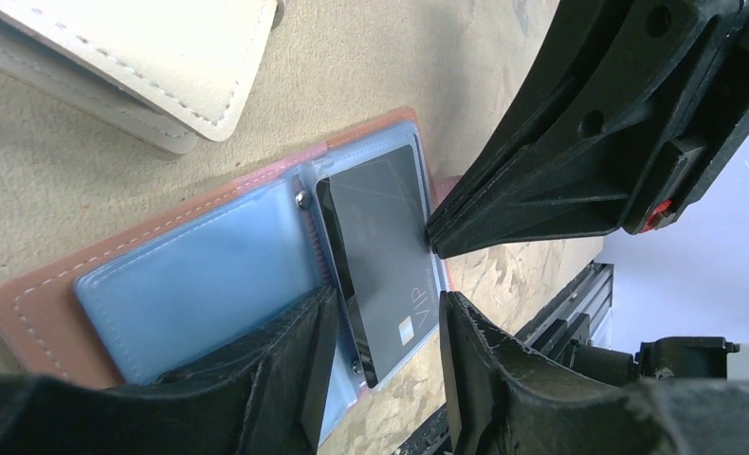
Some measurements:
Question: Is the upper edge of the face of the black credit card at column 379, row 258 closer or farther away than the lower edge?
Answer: closer

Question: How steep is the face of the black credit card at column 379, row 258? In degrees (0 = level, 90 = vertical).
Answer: 3 degrees

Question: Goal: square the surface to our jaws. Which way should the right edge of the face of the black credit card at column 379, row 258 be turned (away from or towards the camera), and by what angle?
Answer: turn it 51 degrees towards the camera

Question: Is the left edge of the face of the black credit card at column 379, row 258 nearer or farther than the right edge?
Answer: nearer

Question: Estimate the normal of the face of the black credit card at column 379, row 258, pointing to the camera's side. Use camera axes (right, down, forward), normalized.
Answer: [0.73, 0.08, -0.68]

